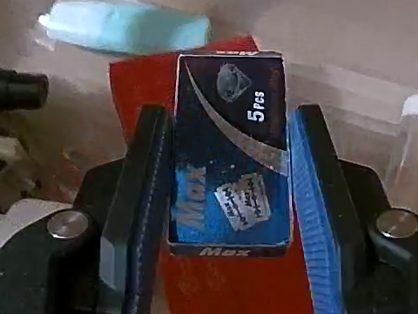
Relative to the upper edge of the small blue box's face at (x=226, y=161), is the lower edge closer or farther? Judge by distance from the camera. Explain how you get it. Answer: Normal (right, down, forward): (-0.03, -0.28, -0.96)
Result: Closer
